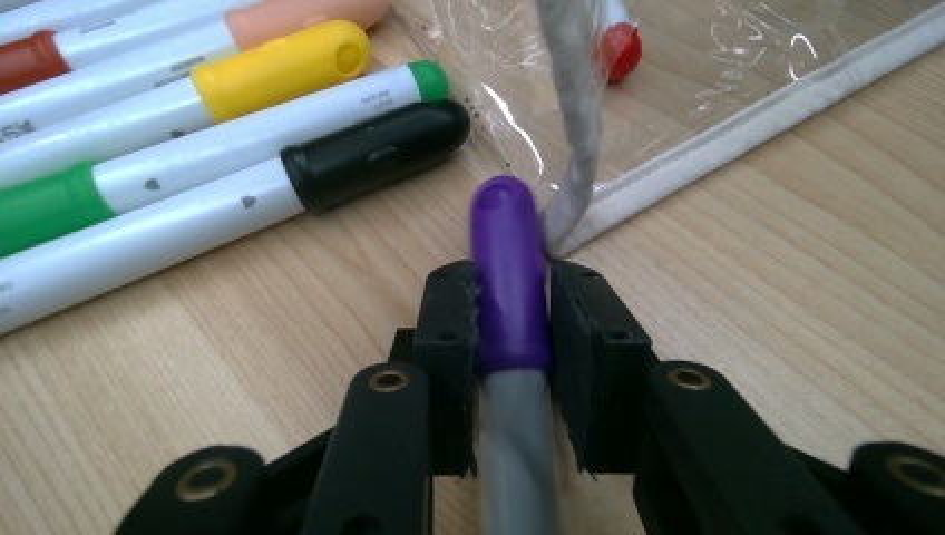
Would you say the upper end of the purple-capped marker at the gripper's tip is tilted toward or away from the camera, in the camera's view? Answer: Away from the camera
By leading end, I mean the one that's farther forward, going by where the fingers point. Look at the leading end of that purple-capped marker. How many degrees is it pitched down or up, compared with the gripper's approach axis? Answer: Up by 46°
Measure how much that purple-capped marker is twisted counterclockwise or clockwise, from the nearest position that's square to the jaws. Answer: Counterclockwise by 3°
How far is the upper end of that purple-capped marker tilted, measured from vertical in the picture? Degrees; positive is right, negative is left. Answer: -5
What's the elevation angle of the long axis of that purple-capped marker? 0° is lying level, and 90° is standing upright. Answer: 1°
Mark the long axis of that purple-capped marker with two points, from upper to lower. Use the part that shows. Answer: 502,176 and 518,372
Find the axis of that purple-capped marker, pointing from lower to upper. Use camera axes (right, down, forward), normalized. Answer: x=-0.04, y=-0.90, z=0.43
